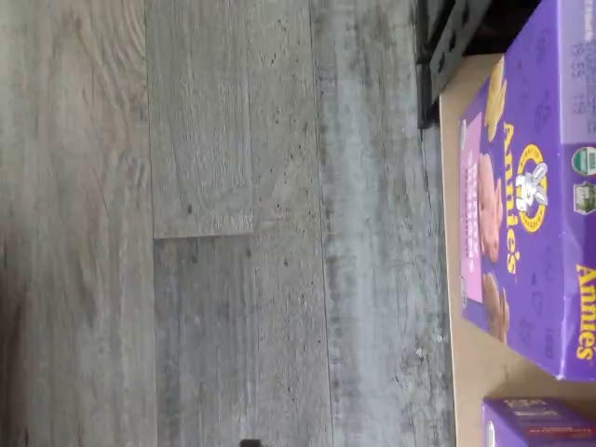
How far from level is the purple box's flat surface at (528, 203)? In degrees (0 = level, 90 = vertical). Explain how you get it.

Normal (right, down, forward): x=-1.00, y=0.01, z=0.08
Up: x=-0.07, y=-0.09, z=-0.99
Result: 89 degrees

